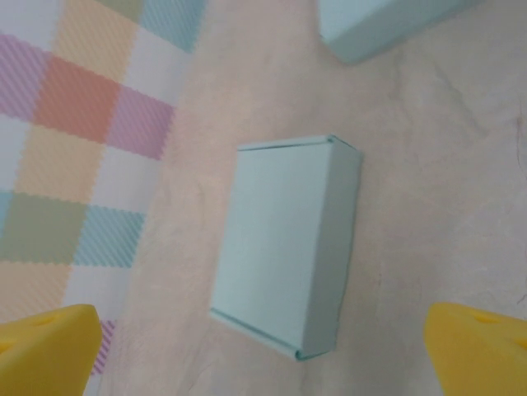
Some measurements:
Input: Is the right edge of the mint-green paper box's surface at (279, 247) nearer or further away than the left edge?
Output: Nearer.
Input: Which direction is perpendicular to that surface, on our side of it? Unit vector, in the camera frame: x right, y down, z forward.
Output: [-0.68, -0.18, -0.71]
